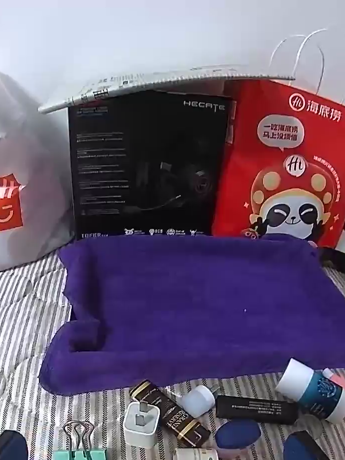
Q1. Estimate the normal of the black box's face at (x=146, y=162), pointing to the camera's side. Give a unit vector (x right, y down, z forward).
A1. (0.15, 0.45, -0.88)

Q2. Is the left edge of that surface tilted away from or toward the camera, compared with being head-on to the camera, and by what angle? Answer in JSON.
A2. {"direction": "toward", "degrees": 5}

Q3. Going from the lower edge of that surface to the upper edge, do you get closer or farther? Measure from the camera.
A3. Closer

